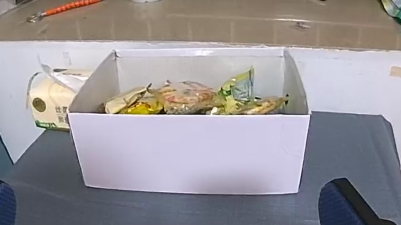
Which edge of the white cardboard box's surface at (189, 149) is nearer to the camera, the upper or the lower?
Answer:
Upper
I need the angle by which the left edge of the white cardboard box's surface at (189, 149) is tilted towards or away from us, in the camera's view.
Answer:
7 degrees away
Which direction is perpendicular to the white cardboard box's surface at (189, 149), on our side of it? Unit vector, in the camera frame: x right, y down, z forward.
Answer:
[-0.07, 0.53, -0.85]
